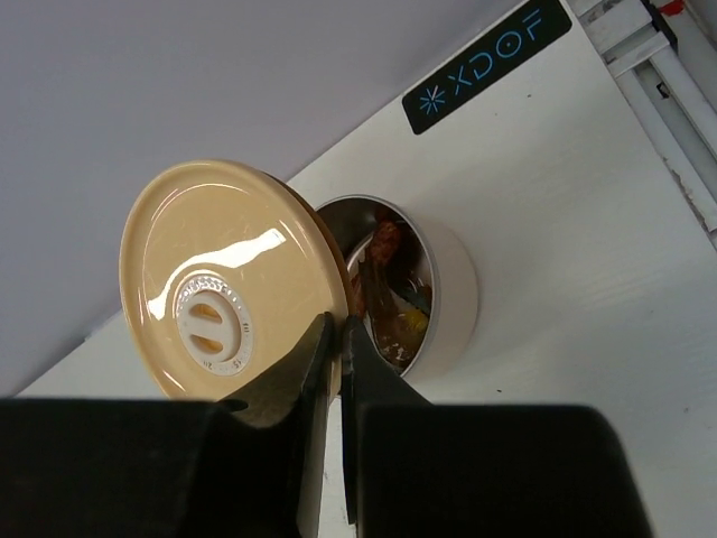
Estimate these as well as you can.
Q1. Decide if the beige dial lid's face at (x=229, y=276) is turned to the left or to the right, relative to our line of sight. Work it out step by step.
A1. Normal (right, down, forward): x=-0.45, y=0.18, z=-0.88
Result: To the left

